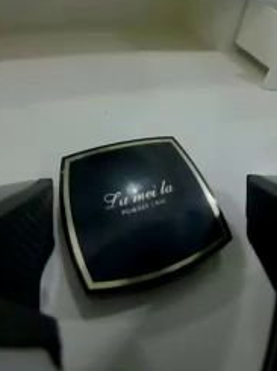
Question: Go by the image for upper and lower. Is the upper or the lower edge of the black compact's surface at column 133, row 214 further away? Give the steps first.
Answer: Normal (right, down, forward): [0.08, -0.38, -0.92]
Result: upper

